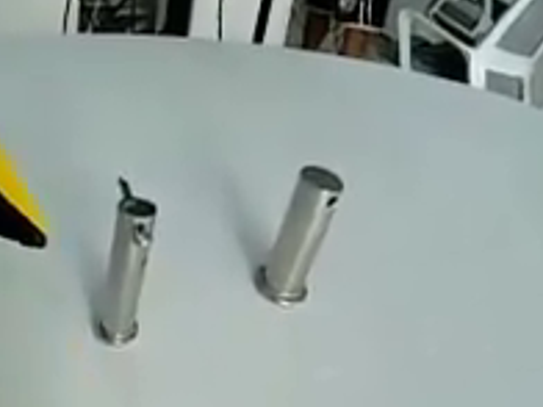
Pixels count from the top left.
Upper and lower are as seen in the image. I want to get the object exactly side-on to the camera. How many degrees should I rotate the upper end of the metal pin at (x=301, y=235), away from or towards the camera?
Turn it away from the camera by 33°.
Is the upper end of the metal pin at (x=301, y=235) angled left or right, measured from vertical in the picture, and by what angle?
Right by 21°.
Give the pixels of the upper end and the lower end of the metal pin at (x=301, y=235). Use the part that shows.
(x=324, y=169) and (x=274, y=301)
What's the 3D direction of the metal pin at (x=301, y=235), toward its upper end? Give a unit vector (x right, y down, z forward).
[0.28, -0.82, -0.51]
